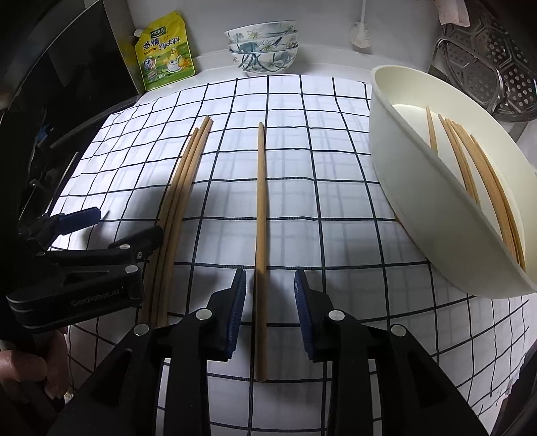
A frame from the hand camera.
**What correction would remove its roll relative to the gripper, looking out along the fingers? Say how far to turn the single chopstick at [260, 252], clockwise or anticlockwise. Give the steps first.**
Ends: upper [263, 122]; lower [261, 381]
Axis, lower to upper (right, down, forward): x=-0.01, y=-0.87, z=0.50
Fingers: x=0.00, y=-0.21, z=0.98
Result: Turn it clockwise by 1 deg

